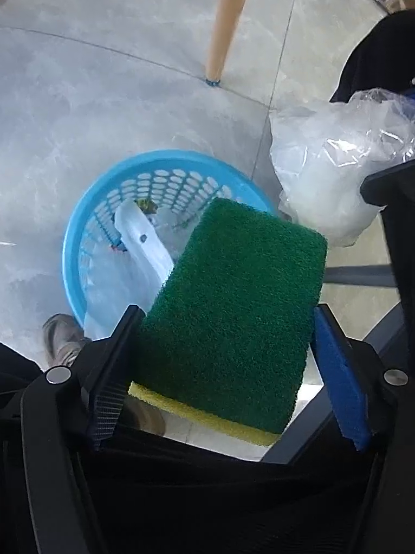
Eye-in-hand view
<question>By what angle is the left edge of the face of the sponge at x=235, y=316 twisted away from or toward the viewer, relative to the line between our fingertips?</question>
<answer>7° toward</answer>
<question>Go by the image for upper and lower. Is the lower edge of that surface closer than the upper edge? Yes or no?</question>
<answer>yes</answer>
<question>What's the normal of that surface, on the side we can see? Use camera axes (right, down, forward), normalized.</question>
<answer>x=0.08, y=-0.54, z=-0.84</answer>
